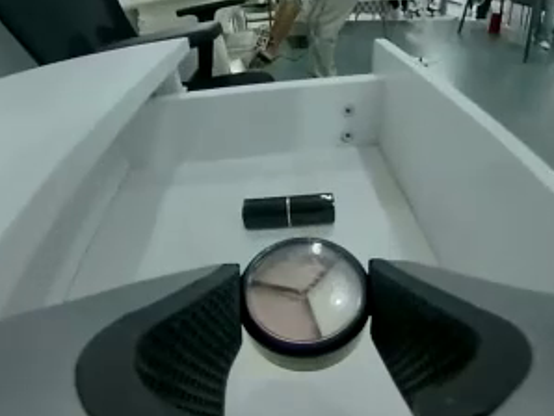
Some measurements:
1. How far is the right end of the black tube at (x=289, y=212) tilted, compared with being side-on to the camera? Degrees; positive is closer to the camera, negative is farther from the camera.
2
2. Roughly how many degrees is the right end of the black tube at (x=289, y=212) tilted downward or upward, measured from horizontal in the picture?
Up by 5 deg.
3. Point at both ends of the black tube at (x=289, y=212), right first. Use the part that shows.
(x=334, y=207) and (x=243, y=215)
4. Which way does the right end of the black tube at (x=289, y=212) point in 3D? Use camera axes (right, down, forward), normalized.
(0.99, -0.08, -0.08)
